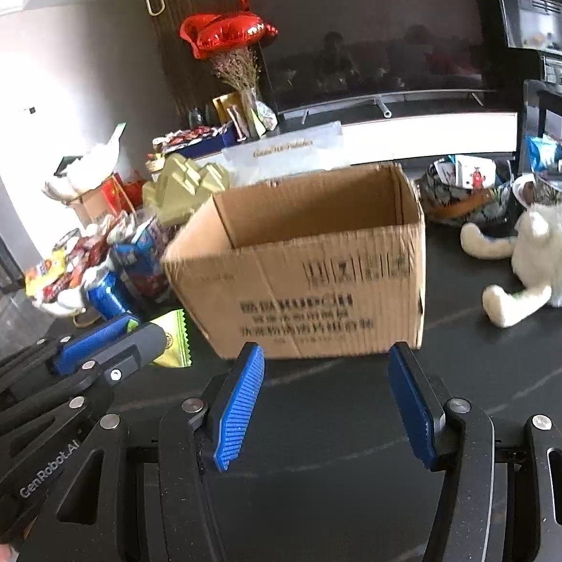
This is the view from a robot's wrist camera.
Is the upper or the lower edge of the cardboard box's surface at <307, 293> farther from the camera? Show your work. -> Normal (right, down, forward): (-0.18, 0.67, -0.72)
Result: Lower
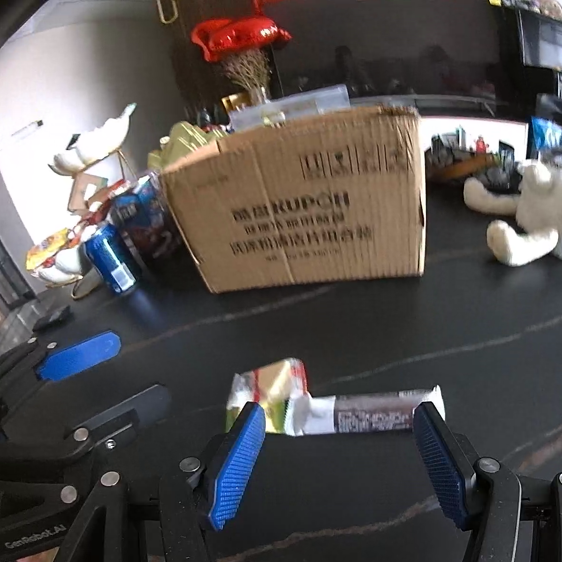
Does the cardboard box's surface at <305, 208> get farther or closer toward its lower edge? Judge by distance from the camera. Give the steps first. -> Normal (right, down, forward): (-0.20, 0.64, -0.74)
Result: Farther
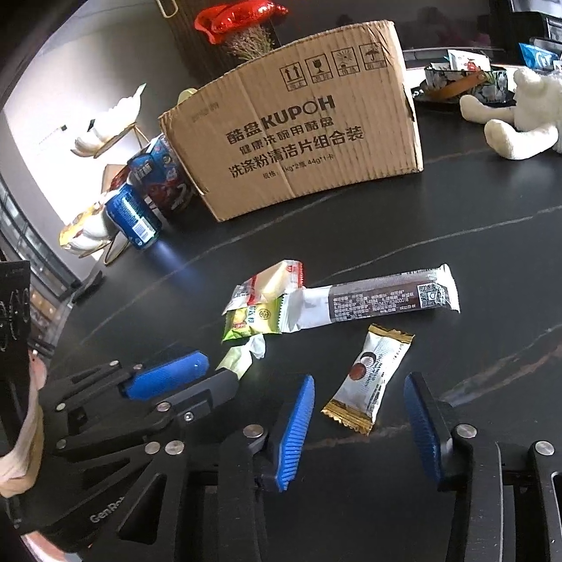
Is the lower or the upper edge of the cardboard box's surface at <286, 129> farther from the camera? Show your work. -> Normal (right, down, forward): (-0.19, 0.77, -0.62)
Result: Lower
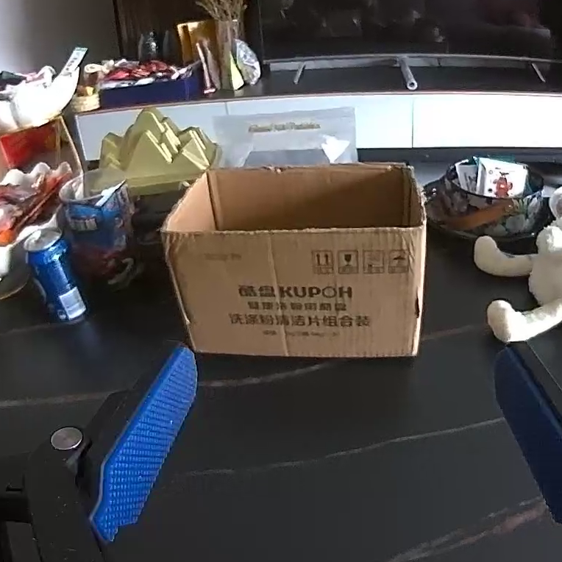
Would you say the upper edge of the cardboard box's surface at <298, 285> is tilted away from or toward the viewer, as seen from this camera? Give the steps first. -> Normal (right, down, forward): (-0.16, 0.60, -0.78)
Result: Toward
